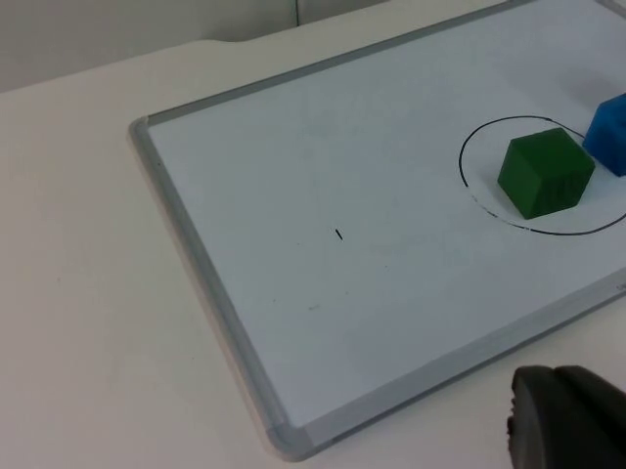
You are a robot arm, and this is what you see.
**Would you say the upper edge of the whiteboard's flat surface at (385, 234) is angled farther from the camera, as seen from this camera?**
Yes.

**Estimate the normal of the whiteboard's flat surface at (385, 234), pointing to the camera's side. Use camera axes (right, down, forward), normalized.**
(-0.05, -0.66, -0.75)

